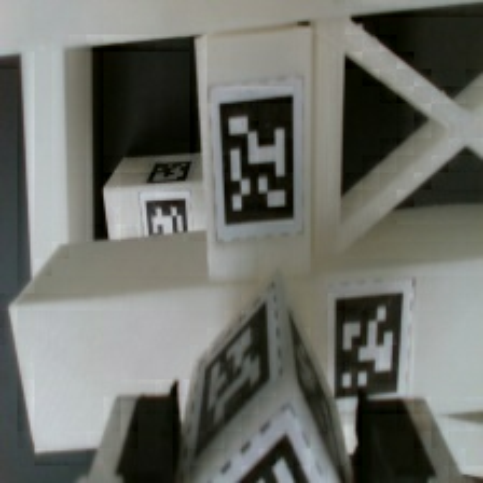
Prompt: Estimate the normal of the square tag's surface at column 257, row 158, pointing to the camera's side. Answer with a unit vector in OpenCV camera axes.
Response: [0.00, 0.34, -0.94]

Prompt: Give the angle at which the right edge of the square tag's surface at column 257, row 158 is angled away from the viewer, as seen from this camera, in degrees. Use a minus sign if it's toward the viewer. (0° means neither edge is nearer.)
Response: 3

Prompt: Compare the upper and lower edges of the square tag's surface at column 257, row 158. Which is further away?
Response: The lower edge.

